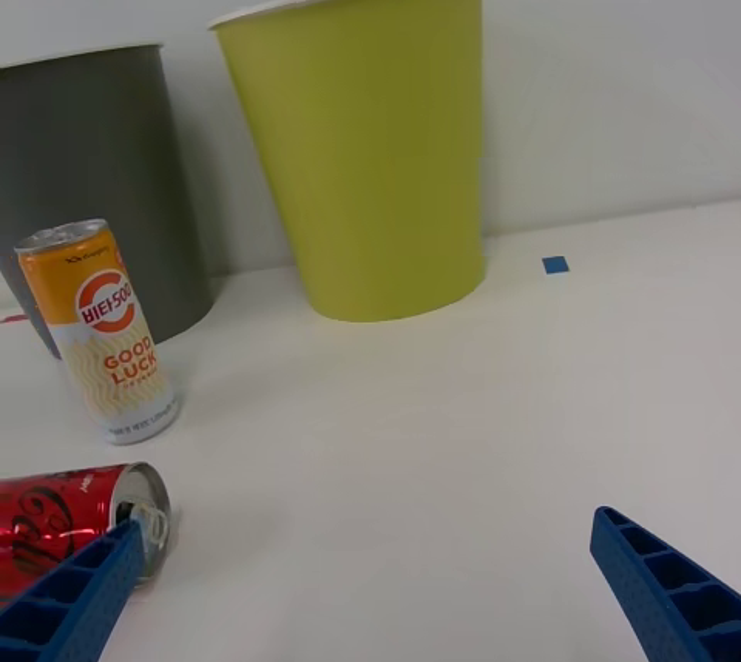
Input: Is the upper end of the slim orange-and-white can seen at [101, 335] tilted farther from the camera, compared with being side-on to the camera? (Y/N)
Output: N
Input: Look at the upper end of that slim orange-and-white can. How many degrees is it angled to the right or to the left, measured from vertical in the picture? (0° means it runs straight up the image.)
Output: 22 degrees left.
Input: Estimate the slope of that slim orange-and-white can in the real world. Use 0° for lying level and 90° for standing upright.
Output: 88 degrees.
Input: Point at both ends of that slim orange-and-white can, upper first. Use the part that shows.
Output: [58, 226] and [143, 438]
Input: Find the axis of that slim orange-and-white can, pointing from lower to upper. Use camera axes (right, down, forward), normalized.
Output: [-0.17, -0.90, -0.39]
